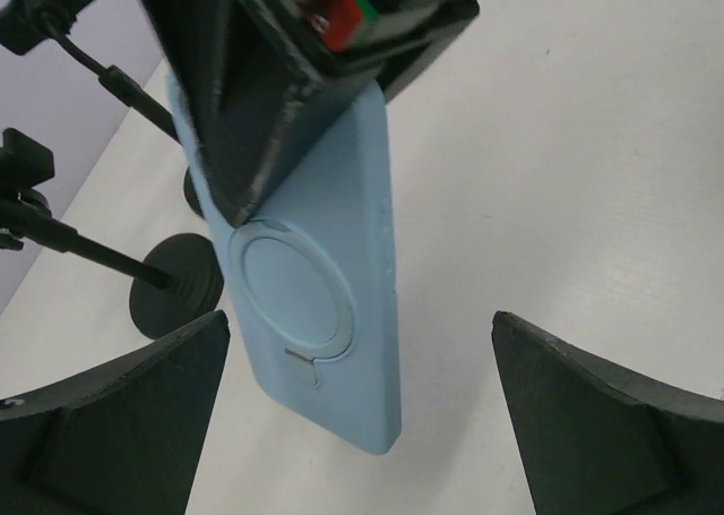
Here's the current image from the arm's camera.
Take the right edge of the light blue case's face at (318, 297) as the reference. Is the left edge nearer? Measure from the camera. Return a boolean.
False
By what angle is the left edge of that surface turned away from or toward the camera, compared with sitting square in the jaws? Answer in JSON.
{"direction": "away", "degrees": 32}
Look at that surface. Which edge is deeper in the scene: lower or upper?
The lower edge
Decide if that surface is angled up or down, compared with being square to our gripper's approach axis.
Up
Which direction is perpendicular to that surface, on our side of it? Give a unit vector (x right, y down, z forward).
[-0.53, 0.51, -0.68]
